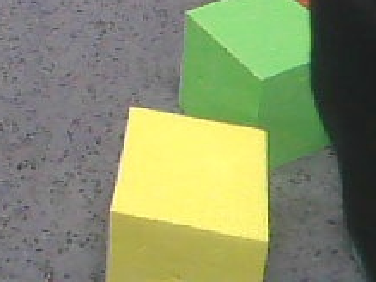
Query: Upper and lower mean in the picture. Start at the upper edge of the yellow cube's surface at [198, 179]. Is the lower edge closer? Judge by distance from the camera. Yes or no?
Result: yes
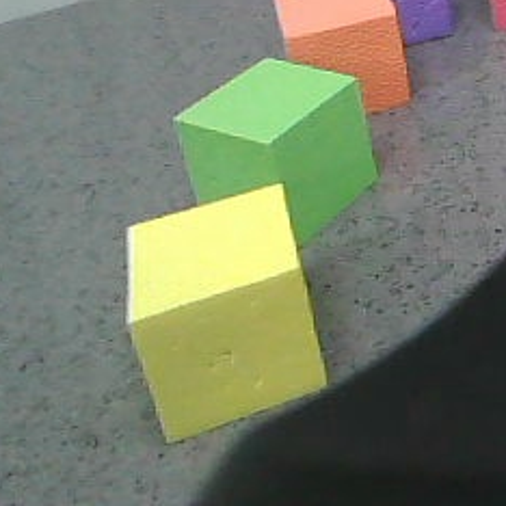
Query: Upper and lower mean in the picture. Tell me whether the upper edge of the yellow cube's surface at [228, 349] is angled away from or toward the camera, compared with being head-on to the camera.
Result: toward the camera
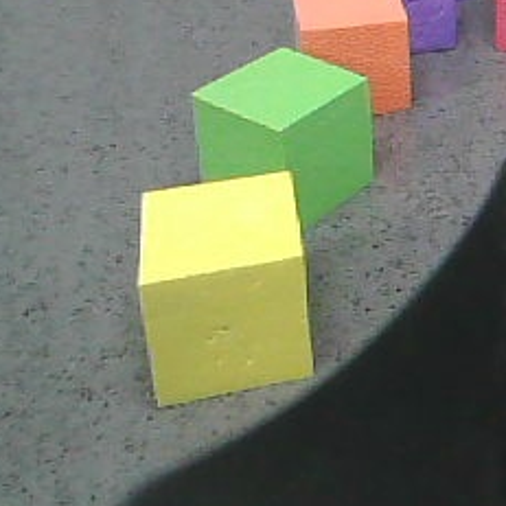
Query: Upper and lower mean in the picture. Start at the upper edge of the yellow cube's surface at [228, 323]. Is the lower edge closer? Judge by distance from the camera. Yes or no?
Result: no
